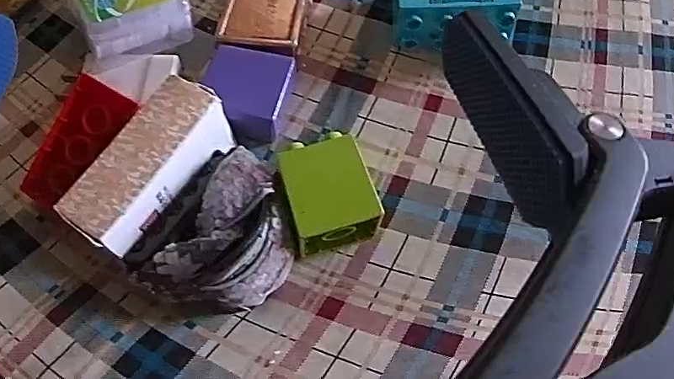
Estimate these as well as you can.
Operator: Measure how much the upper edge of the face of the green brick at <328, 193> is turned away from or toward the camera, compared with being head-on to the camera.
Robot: Away from the camera by 20 deg.
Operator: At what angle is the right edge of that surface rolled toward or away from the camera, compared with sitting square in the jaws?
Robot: Toward the camera by 8 deg.
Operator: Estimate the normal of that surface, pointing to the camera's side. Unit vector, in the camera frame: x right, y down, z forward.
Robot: [0.03, -0.34, -0.94]
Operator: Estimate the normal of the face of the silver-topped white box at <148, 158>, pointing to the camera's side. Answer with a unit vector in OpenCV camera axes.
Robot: [0.07, -0.37, -0.93]
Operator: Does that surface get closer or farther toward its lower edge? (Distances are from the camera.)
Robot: Closer.
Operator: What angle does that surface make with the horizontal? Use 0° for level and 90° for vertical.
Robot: 6 deg.
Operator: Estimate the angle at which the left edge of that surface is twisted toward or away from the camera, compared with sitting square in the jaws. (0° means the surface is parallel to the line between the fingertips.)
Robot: Away from the camera by 5 deg.
